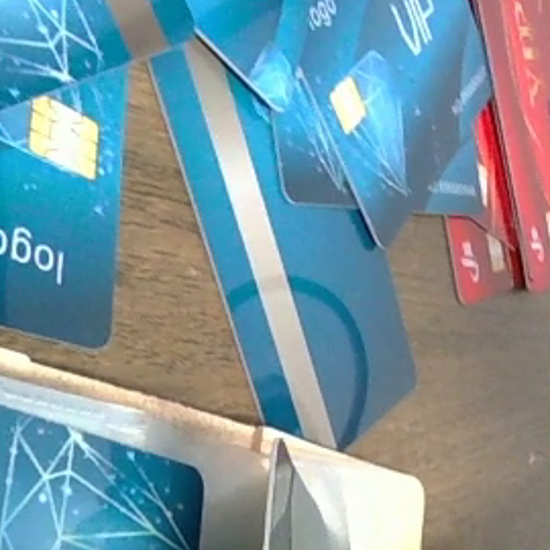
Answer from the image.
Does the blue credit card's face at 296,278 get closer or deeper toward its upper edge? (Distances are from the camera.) deeper
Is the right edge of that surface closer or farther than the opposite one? farther
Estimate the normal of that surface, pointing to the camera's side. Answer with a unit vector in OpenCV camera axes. [0.79, -0.16, -0.59]
